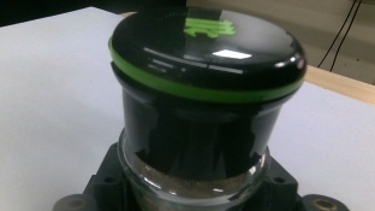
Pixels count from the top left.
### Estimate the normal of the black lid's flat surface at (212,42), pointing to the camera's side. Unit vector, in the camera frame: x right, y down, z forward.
(0.09, -0.83, -0.55)

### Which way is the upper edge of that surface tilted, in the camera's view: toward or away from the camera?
Away

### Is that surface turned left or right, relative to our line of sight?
Right

